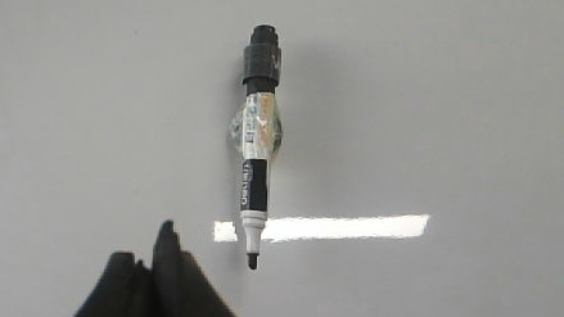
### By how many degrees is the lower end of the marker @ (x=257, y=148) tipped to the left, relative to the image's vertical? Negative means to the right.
3

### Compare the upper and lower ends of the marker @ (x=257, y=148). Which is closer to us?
the lower end

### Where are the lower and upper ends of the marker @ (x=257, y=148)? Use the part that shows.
(x=252, y=268) and (x=263, y=26)

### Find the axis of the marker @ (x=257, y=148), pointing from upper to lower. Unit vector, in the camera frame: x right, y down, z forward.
x=-0.04, y=0.99, z=-0.15

